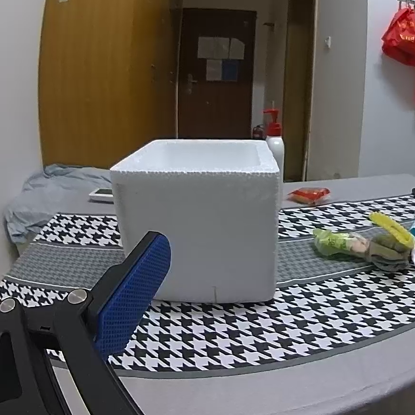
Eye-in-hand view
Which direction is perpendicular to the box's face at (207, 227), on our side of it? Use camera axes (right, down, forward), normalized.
[-0.10, 0.39, -0.92]

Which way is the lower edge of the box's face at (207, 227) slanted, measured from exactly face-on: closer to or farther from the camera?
Farther

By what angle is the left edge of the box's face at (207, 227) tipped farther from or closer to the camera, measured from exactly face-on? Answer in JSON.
{"direction": "farther", "degrees": 6}

